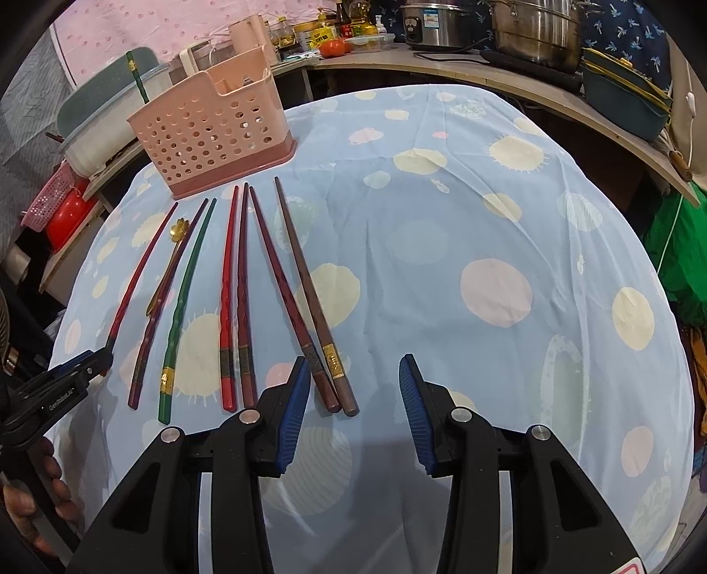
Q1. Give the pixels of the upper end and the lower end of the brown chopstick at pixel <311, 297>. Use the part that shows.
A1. <276, 176> and <353, 416>

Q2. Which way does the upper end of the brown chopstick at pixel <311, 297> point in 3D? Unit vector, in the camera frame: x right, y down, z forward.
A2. (-0.33, -0.73, 0.59)

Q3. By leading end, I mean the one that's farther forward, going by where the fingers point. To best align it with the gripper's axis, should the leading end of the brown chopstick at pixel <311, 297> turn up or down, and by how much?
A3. Turn it 38° down.

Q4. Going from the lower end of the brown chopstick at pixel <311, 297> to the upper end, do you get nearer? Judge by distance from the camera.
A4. Nope.

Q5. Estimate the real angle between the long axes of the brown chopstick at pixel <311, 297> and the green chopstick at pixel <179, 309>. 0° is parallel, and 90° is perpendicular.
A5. 11°.

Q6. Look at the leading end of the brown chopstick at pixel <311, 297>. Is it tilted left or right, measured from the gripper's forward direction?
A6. Left.

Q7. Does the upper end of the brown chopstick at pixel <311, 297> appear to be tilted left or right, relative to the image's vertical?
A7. Left.

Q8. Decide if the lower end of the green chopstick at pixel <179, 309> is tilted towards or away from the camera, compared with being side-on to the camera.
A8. Towards.

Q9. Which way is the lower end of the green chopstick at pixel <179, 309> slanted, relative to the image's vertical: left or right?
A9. Left.

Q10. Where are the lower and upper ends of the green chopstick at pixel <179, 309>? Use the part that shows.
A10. <164, 424> and <215, 198>

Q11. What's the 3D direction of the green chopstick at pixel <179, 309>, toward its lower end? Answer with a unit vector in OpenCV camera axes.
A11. (0.15, 0.78, -0.61)

